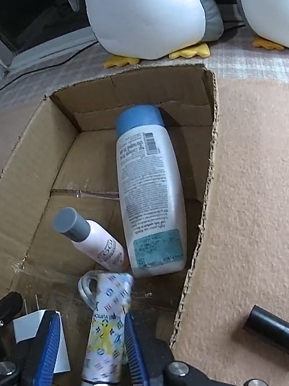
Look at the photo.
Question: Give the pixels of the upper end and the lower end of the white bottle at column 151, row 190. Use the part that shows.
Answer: column 139, row 105 and column 159, row 275

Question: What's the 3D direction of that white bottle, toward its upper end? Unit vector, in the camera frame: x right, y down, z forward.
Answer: (-0.08, -0.88, 0.47)

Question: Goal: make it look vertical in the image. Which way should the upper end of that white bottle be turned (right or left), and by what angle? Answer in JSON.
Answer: {"turn": "right", "degrees": 7}

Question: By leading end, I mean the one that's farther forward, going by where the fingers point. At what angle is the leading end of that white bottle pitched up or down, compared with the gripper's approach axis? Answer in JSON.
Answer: {"direction": "up", "degrees": 59}

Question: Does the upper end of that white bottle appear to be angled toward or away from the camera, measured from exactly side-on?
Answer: away

